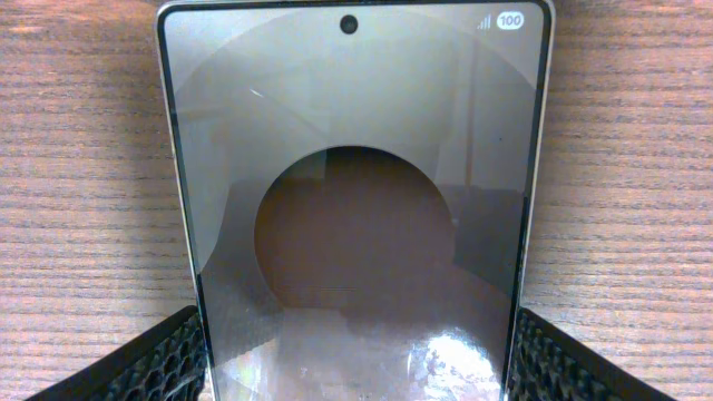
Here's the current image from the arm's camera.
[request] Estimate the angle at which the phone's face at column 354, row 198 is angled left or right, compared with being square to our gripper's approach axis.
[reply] 1 degree left
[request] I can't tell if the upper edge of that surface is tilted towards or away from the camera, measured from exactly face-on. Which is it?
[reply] towards
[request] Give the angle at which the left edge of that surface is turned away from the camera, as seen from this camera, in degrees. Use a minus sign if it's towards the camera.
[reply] 1
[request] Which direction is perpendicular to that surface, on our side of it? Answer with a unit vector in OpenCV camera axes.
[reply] x=-0.02, y=0.28, z=-0.96
